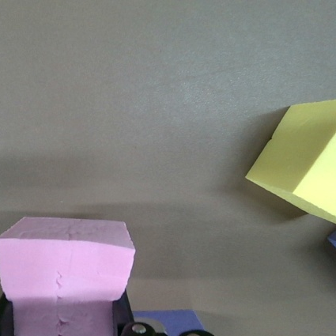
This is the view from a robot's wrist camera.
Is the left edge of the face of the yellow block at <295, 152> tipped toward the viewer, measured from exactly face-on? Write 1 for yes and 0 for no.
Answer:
0
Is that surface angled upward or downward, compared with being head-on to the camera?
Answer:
up
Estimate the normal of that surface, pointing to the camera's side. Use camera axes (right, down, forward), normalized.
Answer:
[-0.83, -0.48, -0.29]
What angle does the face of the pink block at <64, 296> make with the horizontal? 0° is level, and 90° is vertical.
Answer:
3°
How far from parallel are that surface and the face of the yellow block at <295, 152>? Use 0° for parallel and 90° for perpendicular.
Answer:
86°
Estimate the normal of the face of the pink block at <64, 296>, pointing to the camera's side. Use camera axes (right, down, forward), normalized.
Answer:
[0.22, 0.06, -0.97]
